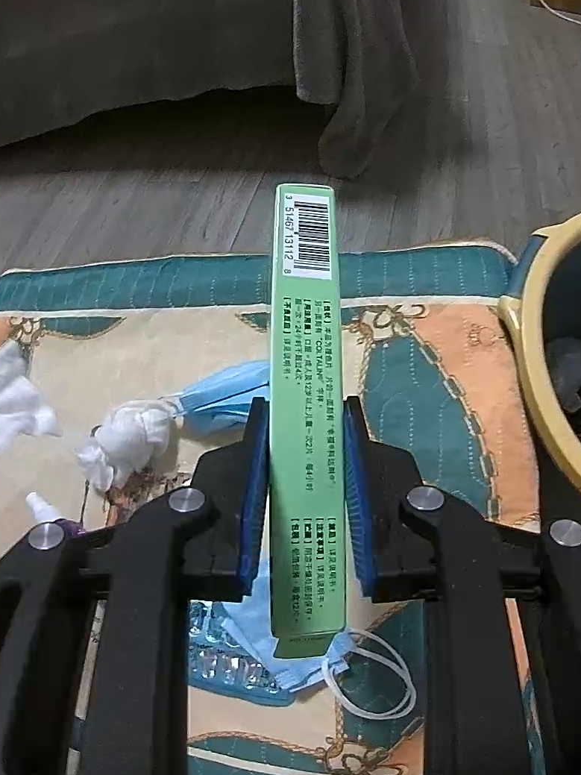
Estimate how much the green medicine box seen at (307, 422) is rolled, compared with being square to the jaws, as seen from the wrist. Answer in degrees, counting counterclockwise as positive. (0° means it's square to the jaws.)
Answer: 1
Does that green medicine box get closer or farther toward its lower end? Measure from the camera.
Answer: closer
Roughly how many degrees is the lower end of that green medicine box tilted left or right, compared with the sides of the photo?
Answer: right by 1°
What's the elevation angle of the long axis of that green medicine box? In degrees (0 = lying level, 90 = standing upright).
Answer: 6°
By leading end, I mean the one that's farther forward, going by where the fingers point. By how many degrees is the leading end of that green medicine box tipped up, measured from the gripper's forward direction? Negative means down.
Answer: 48
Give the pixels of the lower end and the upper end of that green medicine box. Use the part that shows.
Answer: (309, 657) and (305, 184)
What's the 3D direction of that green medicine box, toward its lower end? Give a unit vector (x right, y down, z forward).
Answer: [-0.01, 0.96, -0.28]
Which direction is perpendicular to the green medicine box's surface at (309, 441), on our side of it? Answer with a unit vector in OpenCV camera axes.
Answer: [0.14, -0.28, -0.95]
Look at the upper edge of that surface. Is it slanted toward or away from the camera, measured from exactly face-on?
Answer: away
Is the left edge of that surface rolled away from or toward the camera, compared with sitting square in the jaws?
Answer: toward
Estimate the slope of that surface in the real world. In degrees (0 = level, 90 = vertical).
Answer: 19°
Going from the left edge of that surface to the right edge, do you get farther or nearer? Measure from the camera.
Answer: farther
